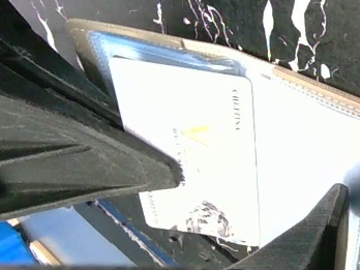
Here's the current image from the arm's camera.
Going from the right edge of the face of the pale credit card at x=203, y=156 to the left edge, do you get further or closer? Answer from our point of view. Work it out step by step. Normal (right, down, forward): x=-0.58, y=0.47, z=-0.67
Result: further
